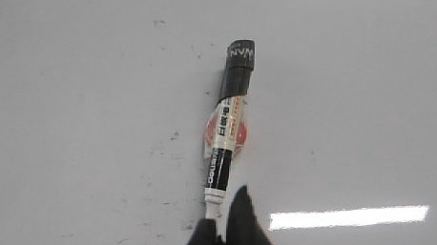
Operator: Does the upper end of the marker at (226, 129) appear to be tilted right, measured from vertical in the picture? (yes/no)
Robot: Yes.
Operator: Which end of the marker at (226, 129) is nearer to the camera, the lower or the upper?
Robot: Lower.
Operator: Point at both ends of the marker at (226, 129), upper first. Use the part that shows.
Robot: (243, 39) and (210, 218)
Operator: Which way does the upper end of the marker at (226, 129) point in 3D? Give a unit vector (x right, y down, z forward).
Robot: (0.18, -0.97, 0.17)
